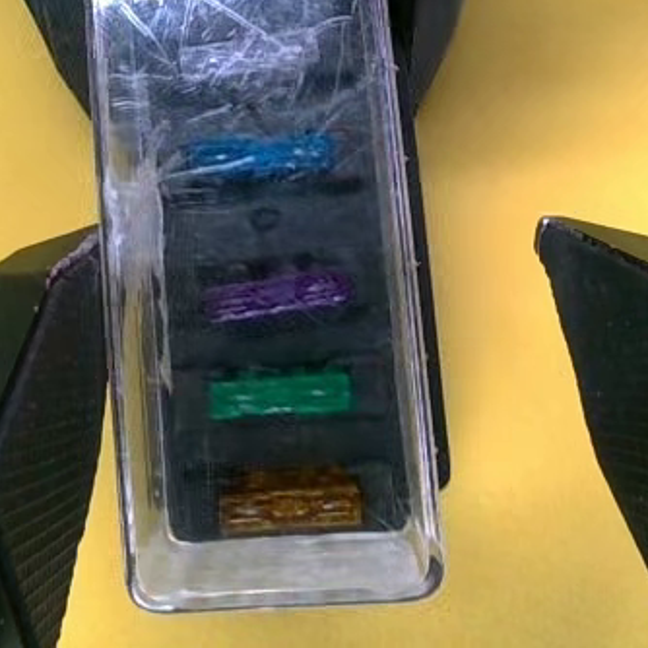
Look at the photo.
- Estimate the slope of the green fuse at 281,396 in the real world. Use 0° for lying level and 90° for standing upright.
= 4°.
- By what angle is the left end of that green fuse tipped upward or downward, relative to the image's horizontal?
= 4° down.
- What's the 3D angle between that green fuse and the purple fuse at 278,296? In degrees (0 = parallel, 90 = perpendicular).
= 5°.
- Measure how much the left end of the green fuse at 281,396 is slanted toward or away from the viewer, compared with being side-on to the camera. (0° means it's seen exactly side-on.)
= 6° away.
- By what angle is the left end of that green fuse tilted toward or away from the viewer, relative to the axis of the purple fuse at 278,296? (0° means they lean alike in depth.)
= 2° away.
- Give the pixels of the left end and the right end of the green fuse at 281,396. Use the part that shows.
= 211,401 and 351,390
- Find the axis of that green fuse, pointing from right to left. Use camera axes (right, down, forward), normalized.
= x=-1.00, y=0.09, z=0.03
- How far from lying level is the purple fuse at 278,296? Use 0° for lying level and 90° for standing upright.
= 0°.
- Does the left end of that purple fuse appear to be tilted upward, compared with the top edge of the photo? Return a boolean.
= False
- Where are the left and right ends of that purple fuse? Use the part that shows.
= 204,308 and 352,284
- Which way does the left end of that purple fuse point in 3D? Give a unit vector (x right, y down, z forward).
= x=-0.99, y=0.16, z=-0.01
